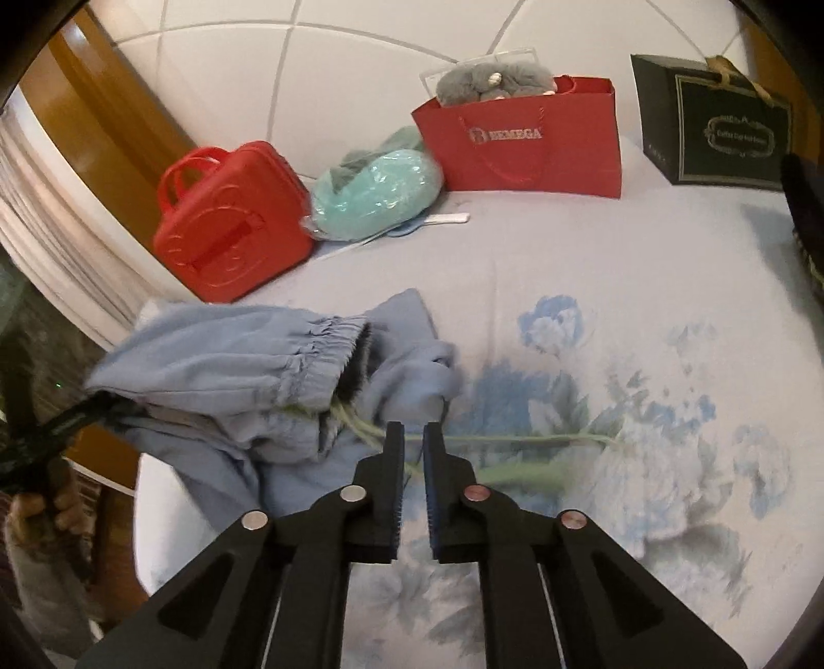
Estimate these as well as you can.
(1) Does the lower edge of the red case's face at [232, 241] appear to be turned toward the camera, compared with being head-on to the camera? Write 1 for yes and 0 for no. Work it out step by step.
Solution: Normal (right, down, forward): [0.12, 0.75, -0.65]
Result: 0
